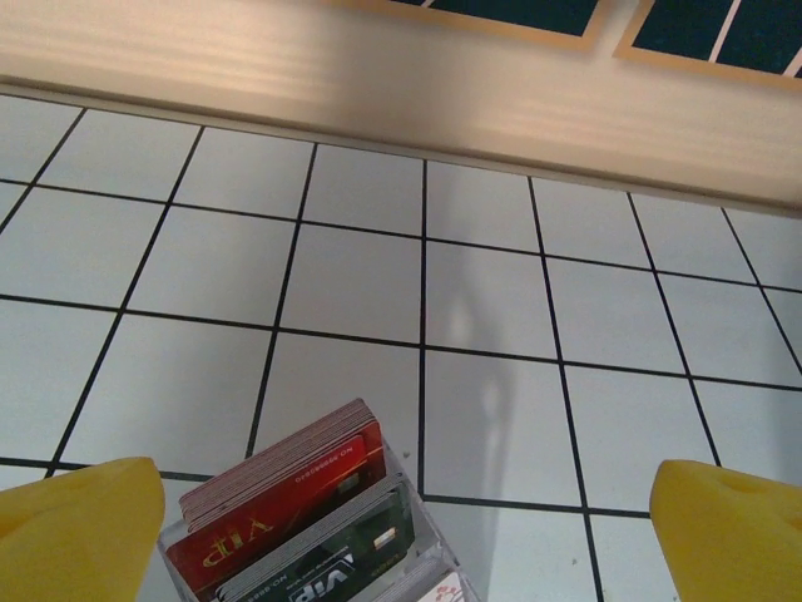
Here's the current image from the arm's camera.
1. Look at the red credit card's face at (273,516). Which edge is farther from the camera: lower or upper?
lower
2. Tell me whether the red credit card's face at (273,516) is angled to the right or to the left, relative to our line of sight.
right
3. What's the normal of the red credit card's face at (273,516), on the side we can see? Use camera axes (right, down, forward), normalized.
(0.56, 0.30, -0.77)
